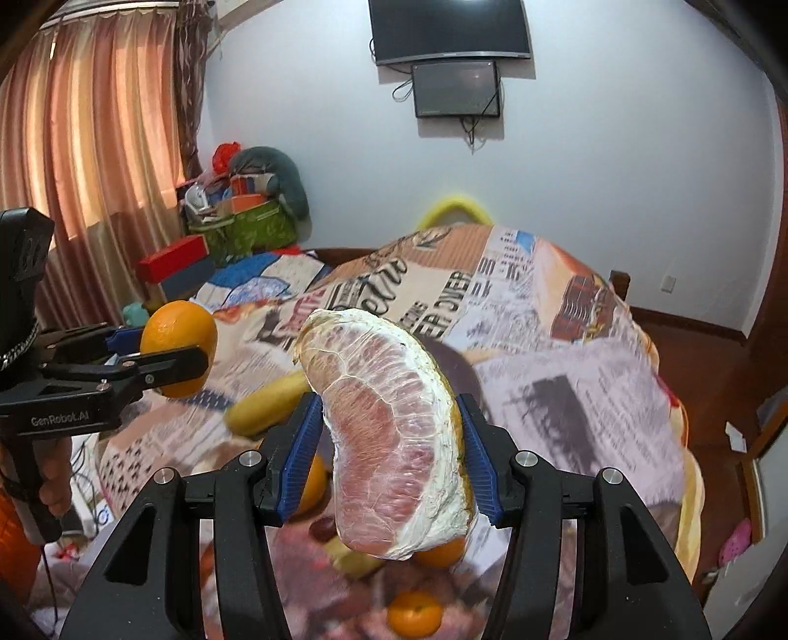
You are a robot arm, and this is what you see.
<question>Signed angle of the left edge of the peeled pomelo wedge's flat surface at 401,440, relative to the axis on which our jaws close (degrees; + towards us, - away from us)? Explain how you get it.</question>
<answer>Normal (right, down, forward): x=-0.28, y=-0.49, z=-0.83
Line between the fingertips: x=1.00, y=0.00, z=0.03
Result: -18</answer>
